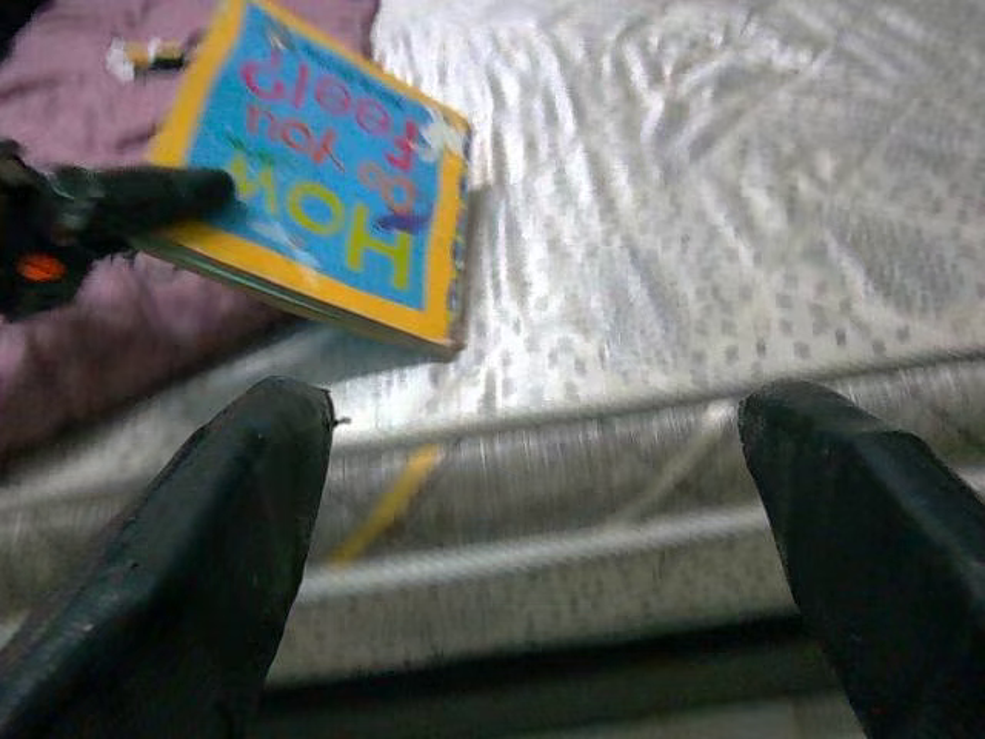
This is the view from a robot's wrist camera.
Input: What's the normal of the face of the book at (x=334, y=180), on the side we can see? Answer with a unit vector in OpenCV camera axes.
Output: x=0.59, y=-0.41, z=-0.70
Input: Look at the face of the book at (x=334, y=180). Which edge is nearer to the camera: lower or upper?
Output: the lower edge
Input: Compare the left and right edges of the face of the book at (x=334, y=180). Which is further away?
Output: the right edge
